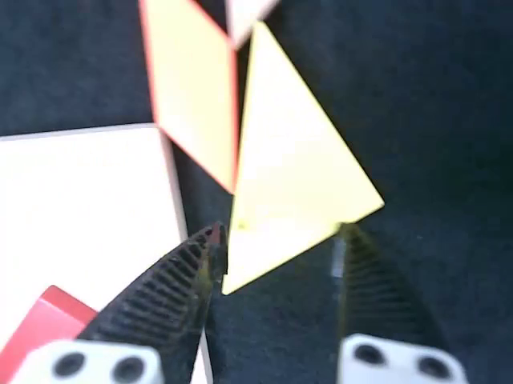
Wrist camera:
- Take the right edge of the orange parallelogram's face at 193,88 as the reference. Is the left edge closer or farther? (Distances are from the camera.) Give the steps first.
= Normal (right, down, forward): [-0.15, 0.38, -0.91]
Result: farther
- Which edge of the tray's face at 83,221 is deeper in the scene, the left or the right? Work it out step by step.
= Normal (right, down, forward): [-0.09, 0.40, -0.91]
Result: the left edge
